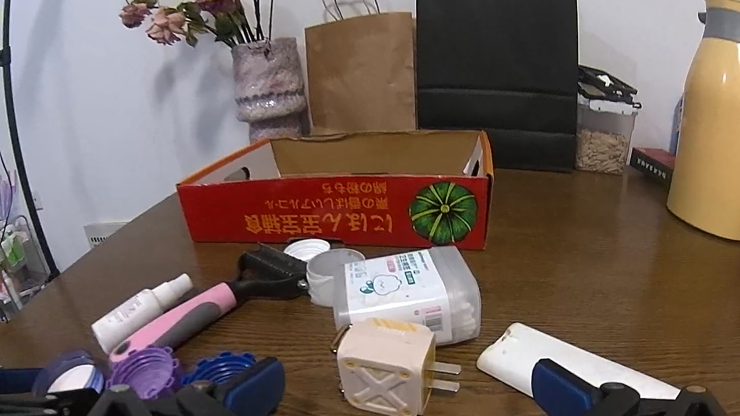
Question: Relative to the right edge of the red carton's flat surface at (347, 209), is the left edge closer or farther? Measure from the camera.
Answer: farther

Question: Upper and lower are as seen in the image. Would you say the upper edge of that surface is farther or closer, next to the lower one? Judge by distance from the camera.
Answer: closer

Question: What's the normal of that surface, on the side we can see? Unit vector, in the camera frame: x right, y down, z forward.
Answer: [-0.24, 0.41, -0.88]

